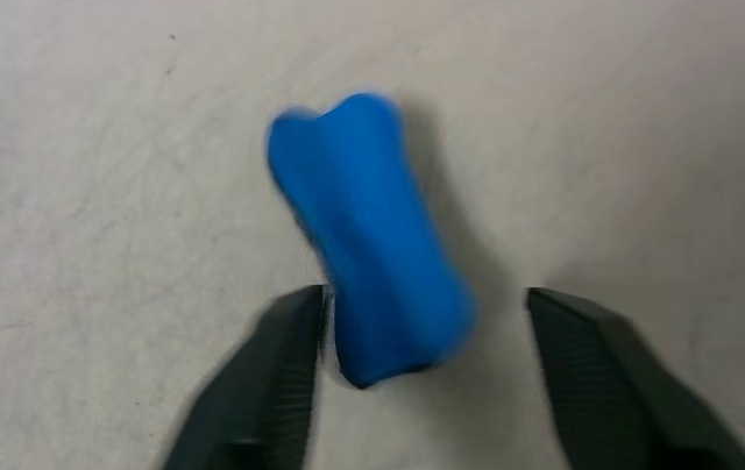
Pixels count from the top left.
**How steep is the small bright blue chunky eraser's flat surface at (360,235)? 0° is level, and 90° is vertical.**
13°.

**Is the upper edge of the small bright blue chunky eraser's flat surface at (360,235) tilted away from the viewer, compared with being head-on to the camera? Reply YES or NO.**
YES

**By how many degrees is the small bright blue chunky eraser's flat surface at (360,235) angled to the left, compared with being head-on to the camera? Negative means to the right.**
20

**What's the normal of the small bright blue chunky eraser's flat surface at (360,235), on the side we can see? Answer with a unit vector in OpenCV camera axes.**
x=-0.31, y=-0.22, z=-0.93

